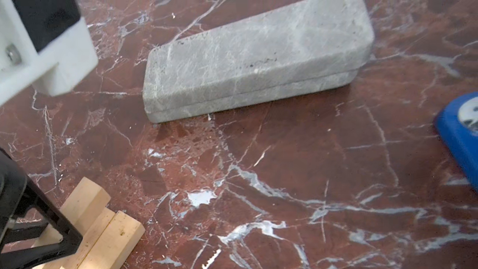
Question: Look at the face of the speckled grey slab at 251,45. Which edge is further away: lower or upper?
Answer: The upper edge

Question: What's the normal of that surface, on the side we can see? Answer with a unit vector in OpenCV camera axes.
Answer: (-0.03, -0.65, -0.76)

